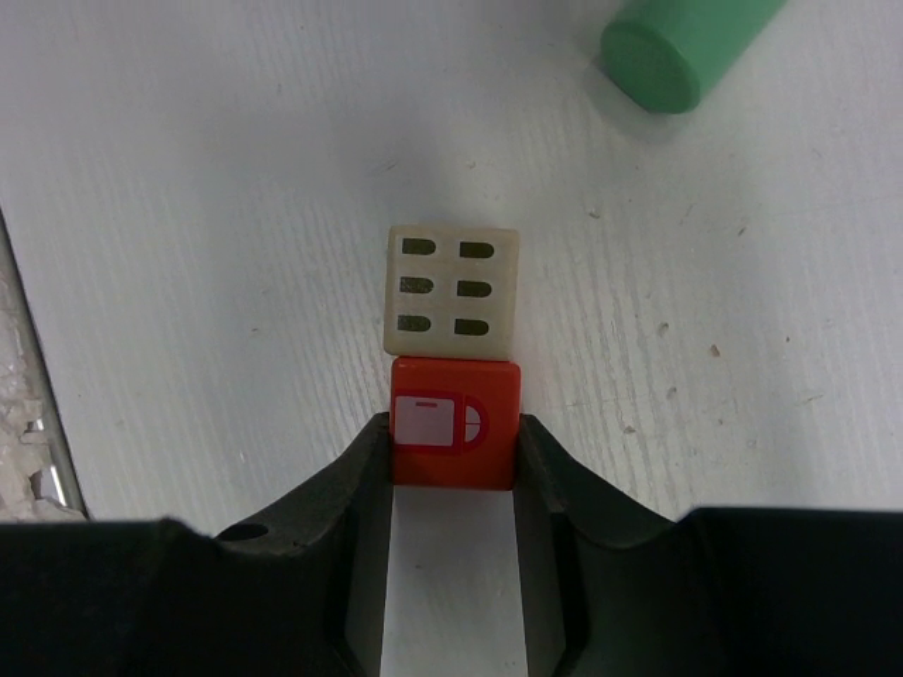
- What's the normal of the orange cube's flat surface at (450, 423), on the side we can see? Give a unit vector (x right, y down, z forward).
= [0.00, 0.11, -0.99]
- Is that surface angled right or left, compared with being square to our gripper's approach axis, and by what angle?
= Right by 2°.
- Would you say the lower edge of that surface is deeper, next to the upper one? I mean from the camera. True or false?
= True.
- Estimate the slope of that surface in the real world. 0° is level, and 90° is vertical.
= 5°.
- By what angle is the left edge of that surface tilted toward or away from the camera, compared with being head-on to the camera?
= 0°.
